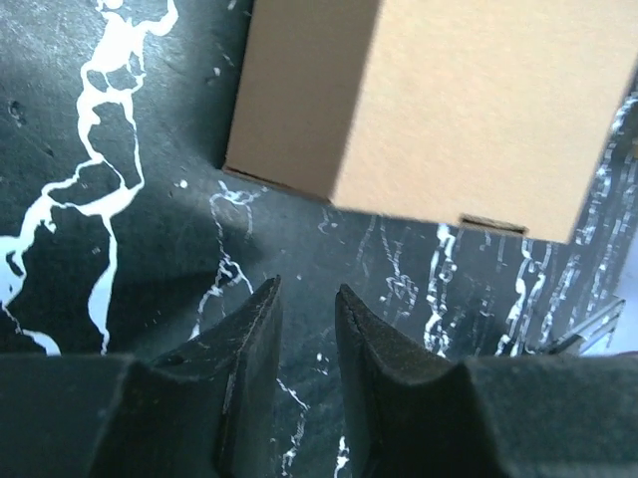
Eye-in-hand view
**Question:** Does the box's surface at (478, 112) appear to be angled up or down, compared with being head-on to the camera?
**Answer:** Down

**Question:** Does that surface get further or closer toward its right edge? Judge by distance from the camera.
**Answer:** Further

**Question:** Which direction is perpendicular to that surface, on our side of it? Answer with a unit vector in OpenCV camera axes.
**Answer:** x=0.61, y=0.28, z=-0.74

